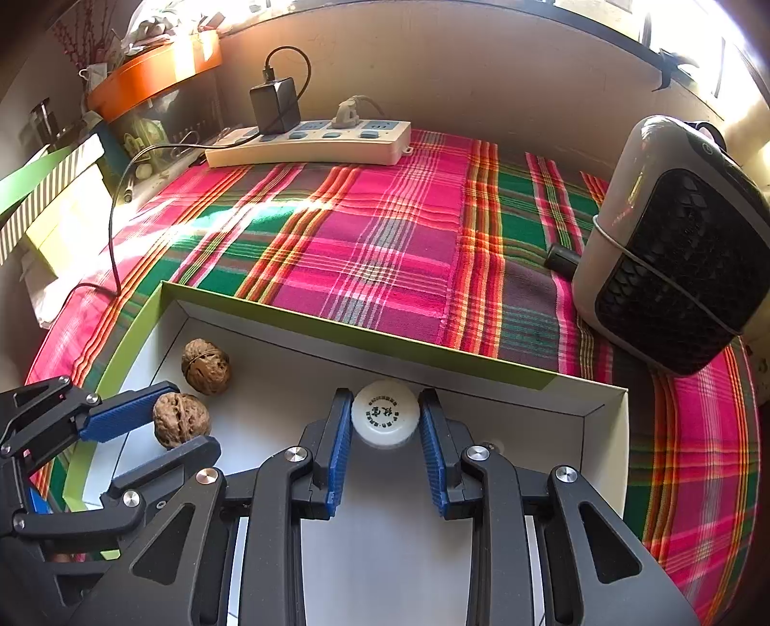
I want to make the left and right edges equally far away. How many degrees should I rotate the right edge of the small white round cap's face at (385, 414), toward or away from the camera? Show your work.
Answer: Normal (right, down, forward): x=-0.04, y=-0.59, z=-0.80
Result: Turn it away from the camera by 2 deg.
